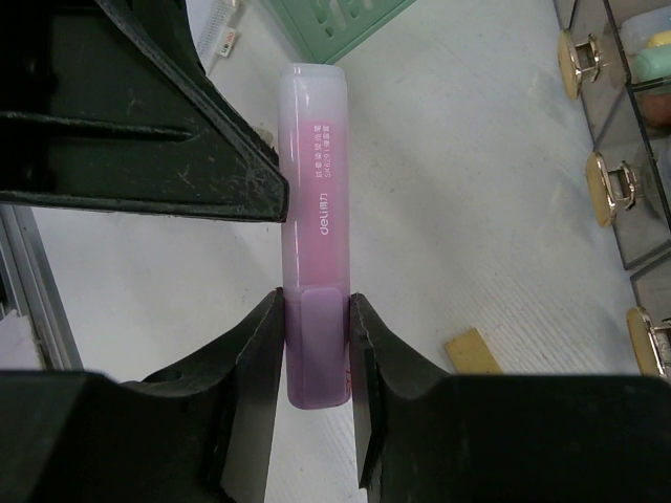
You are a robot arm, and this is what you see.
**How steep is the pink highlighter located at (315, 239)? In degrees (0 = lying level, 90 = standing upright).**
14°

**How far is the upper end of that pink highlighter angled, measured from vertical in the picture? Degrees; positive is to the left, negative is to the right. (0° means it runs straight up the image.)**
1

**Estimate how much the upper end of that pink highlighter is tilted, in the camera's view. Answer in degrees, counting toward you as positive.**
-3

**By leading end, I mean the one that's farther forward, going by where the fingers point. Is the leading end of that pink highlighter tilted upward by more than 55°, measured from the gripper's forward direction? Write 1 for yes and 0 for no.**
0

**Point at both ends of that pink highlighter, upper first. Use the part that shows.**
(313, 64) and (317, 409)

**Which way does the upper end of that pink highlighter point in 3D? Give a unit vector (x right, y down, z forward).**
(-0.01, -1.00, 0.01)

